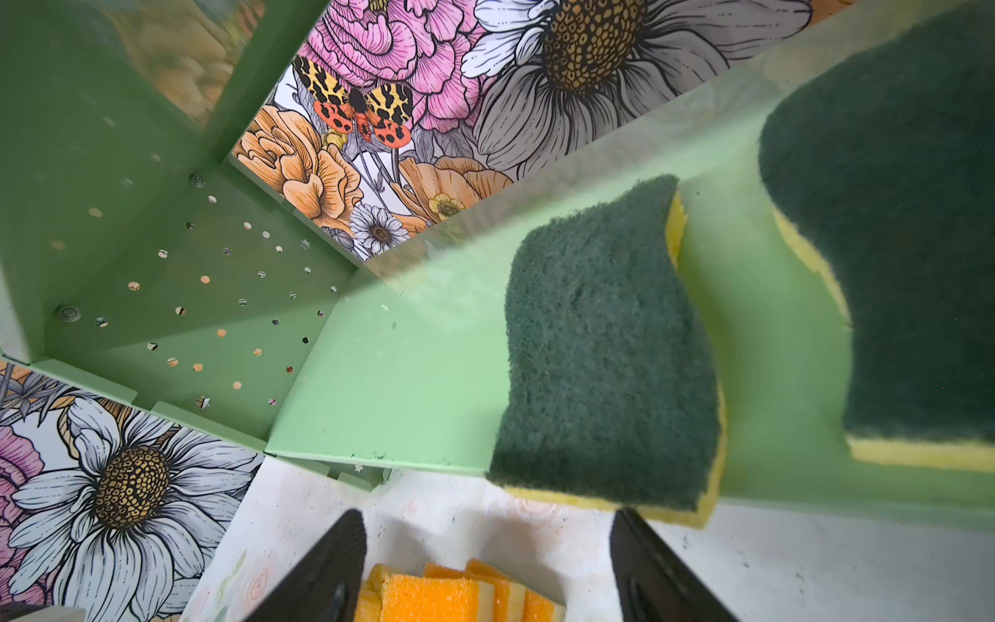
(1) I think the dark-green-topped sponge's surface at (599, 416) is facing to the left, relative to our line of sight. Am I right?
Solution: Yes
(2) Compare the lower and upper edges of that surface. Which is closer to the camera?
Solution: The lower edge
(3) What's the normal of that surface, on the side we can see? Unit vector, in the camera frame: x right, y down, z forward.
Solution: x=-0.57, y=-0.52, z=-0.64
